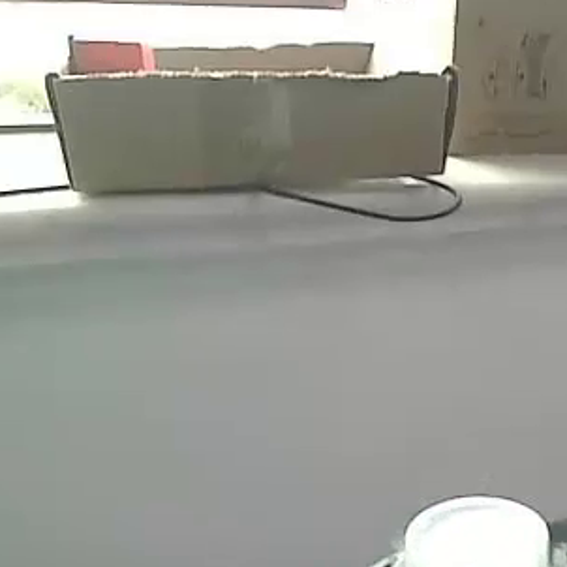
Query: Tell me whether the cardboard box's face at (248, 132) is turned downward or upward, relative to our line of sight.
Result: Down
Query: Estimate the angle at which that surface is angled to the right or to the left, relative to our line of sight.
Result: Right by 7 degrees
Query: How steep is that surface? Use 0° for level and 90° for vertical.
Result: 73 degrees
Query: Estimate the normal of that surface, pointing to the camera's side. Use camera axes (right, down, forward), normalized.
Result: x=0.14, y=0.57, z=-0.81
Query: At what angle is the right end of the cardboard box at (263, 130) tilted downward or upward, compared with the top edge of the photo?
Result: Up by 2 degrees
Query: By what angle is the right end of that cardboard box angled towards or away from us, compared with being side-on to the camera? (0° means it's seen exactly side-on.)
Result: Away by 6 degrees
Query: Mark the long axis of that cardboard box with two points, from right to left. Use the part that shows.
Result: (454, 125) and (56, 137)
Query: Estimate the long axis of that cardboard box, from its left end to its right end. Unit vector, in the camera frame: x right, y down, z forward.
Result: x=0.99, y=-0.10, z=0.10
